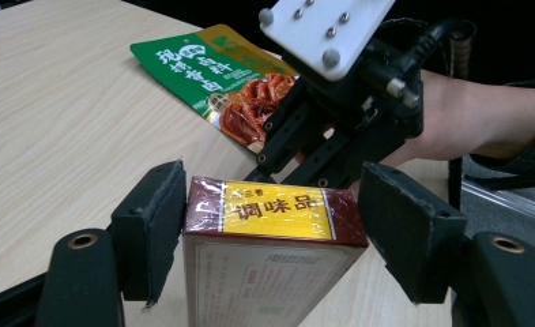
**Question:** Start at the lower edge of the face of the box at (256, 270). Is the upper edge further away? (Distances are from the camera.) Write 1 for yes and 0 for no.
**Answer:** 0

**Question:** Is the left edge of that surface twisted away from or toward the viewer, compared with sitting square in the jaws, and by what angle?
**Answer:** 0 degrees

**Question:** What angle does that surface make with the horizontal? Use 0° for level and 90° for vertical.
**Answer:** 85 degrees

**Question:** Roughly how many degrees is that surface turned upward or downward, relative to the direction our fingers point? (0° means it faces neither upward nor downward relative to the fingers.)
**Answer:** 26 degrees down

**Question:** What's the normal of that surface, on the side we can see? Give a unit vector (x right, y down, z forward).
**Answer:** (0.06, 0.69, -0.72)

